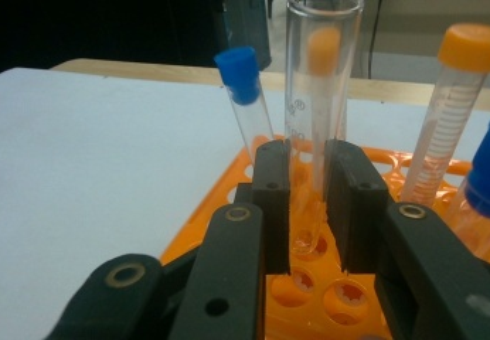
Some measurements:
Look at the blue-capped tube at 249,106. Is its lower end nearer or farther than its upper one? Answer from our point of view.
Farther.

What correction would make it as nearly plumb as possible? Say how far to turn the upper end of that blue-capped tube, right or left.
Turn it 6 degrees right.

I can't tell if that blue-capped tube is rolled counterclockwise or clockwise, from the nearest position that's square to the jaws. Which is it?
Counterclockwise.

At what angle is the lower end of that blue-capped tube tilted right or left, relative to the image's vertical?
16 degrees right.

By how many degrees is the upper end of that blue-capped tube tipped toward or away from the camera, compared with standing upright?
1 degree away.

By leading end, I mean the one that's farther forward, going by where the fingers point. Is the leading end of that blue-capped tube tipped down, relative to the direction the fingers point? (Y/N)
Y

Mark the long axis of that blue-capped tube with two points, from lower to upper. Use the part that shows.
264,160 and 232,48

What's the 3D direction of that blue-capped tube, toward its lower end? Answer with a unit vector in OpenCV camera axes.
x=0.26, y=0.75, z=0.61

